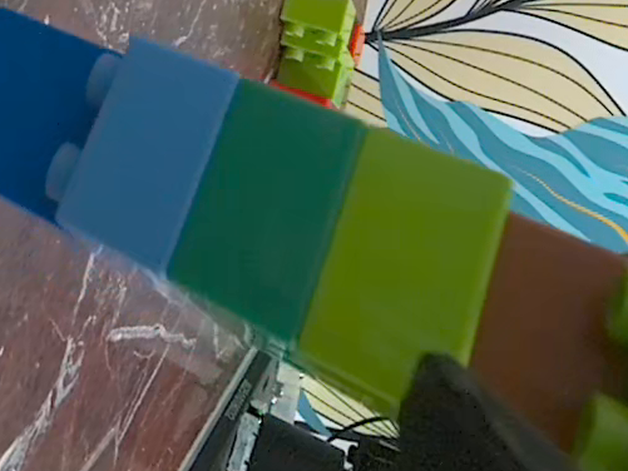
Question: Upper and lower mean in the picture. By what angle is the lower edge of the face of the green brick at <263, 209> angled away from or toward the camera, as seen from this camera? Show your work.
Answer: Normal (right, down, forward): x=-0.07, y=-0.09, z=-0.99
Result: 7° toward

